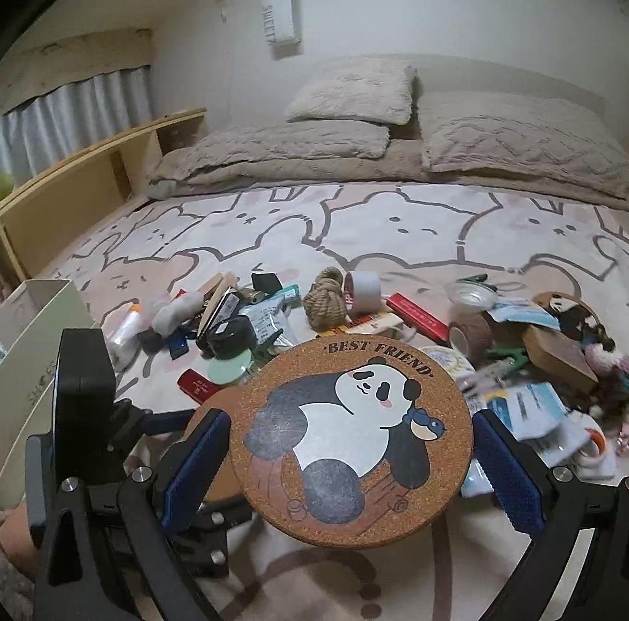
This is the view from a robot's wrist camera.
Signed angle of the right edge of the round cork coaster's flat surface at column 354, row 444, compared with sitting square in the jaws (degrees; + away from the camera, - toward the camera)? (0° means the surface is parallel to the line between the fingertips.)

-2

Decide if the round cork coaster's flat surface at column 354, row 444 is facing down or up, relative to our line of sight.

Up

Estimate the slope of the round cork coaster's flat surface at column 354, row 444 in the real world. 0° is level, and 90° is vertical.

4°

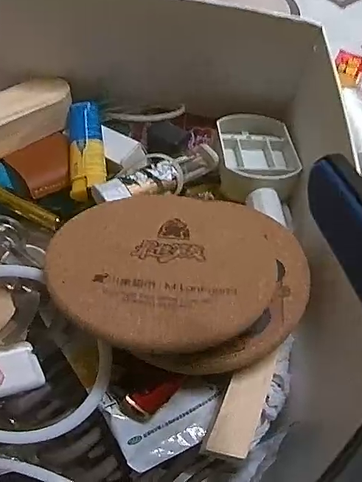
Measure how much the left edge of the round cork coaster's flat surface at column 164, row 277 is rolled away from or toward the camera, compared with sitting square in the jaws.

Toward by 5°

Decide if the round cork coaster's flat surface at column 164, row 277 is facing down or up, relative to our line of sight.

Up

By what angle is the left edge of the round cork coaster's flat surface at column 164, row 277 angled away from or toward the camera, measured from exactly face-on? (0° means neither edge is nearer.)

Toward by 11°

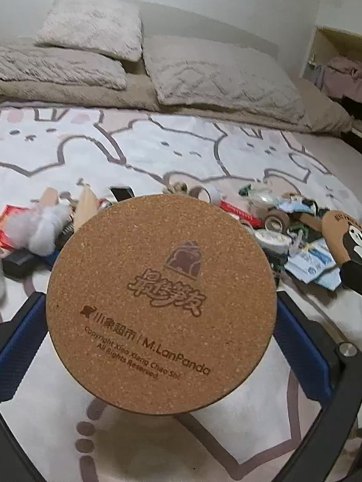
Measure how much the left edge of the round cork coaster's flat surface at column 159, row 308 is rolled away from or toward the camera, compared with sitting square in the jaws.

Away by 5°

